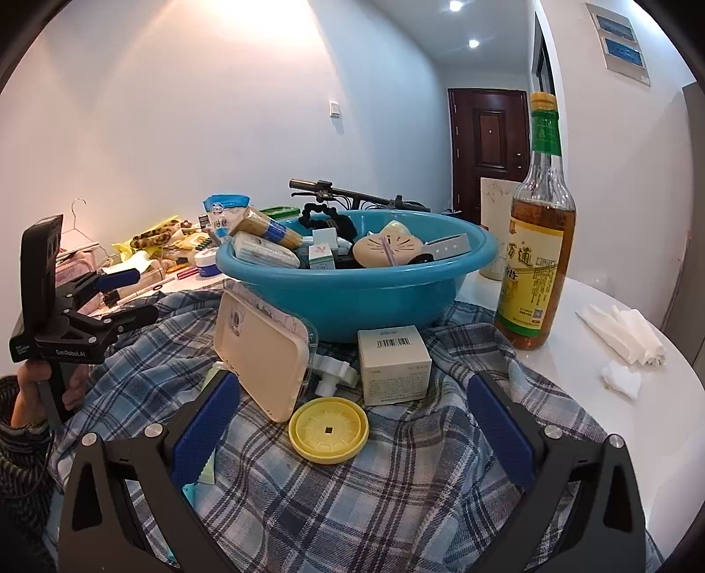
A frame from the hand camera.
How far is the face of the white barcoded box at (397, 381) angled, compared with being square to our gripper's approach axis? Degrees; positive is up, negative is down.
-8
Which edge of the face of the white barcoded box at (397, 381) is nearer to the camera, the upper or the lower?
upper
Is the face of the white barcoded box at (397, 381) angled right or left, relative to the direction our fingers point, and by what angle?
4° right
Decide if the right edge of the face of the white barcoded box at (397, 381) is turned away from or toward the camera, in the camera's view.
away
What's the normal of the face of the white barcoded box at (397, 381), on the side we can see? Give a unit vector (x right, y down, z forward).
(0.08, 0.35, -0.93)
